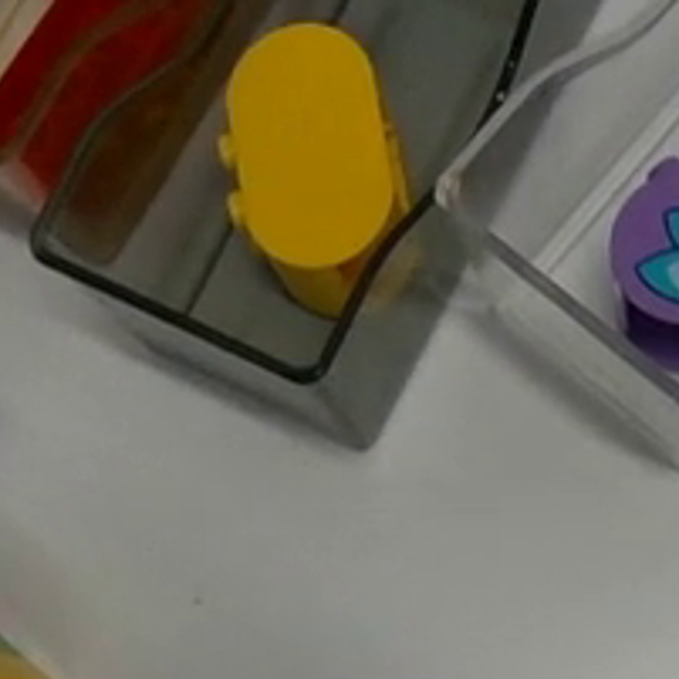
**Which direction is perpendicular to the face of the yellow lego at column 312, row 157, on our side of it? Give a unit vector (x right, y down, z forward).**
[-0.21, -0.36, -0.91]

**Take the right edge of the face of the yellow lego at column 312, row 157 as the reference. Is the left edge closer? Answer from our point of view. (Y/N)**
N

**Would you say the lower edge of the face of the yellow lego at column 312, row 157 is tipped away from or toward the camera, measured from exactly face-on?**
toward

